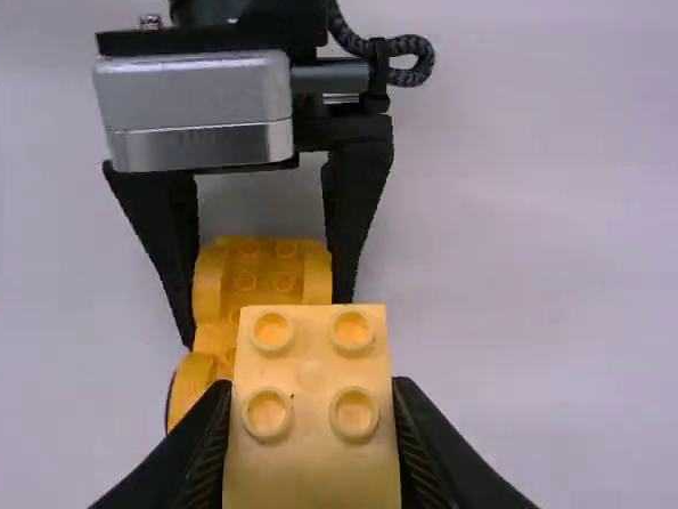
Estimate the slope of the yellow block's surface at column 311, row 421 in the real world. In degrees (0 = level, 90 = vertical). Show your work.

Normal (right, down, forward): (0.04, -0.49, -0.87)
Up: (0.10, -0.50, -0.86)
Result: 4°

